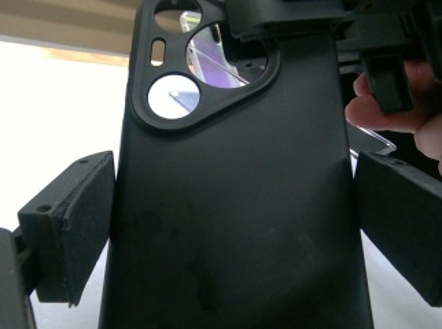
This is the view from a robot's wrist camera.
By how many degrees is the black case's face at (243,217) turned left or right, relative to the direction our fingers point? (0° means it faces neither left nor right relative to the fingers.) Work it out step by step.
Normal (right, down, forward): [0.06, -0.28, -0.96]
Fingers: [-0.06, -0.30, 0.95]
Result: 0°

